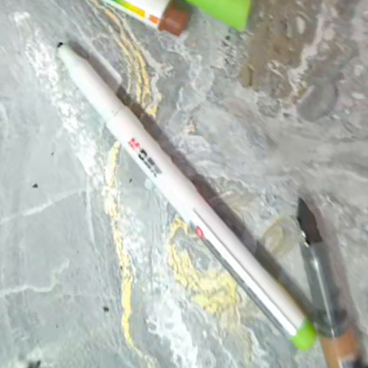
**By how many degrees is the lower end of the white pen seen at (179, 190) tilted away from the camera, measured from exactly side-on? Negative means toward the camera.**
5

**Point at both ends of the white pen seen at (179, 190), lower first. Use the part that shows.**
(311, 346) and (57, 45)

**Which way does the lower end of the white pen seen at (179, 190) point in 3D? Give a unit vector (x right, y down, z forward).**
x=0.67, y=0.74, z=0.08

